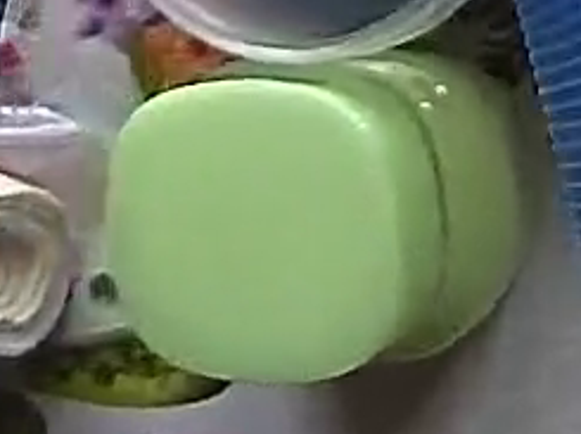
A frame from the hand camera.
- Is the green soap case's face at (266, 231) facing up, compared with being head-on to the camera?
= no
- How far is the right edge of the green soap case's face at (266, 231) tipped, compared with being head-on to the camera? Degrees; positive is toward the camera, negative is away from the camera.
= 27
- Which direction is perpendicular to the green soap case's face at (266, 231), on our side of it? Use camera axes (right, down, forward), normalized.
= x=-0.43, y=0.15, z=-0.89
